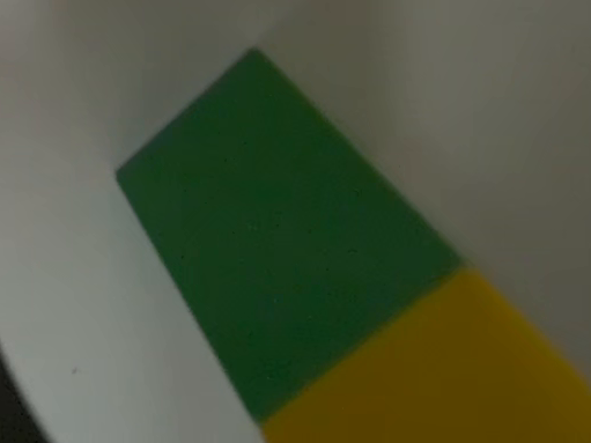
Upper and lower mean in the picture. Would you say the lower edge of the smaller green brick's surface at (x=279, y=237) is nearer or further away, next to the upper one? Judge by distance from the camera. nearer
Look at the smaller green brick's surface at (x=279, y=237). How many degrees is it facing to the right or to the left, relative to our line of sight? 30 degrees to the left
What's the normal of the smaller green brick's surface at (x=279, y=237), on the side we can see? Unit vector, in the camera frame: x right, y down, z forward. x=-0.45, y=-0.43, z=-0.78
